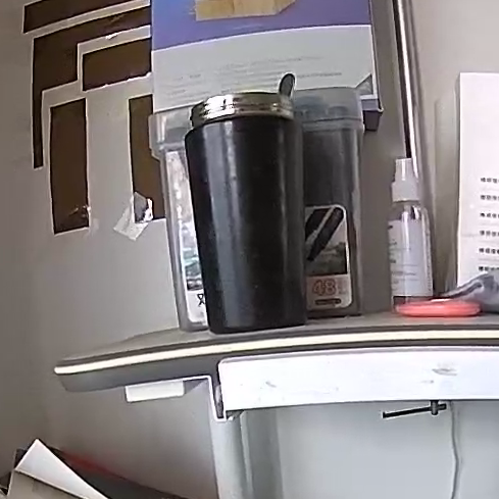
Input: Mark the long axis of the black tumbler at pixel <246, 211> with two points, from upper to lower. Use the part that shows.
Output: <233, 93> and <261, 330>
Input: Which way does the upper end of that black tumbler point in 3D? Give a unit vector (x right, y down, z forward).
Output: (-0.13, -0.99, 0.02)
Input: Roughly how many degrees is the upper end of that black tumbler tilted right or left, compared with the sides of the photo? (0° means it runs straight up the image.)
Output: 7° left.
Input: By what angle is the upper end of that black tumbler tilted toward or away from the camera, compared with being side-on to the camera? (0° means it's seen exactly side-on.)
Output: 5° away from the camera.
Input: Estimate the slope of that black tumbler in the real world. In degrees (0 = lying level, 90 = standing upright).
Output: 87°.
